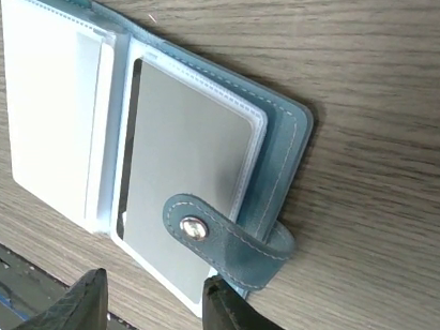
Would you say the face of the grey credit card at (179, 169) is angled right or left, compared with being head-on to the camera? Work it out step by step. Normal (right, down, forward): (-0.62, 0.29, -0.73)
Result: left
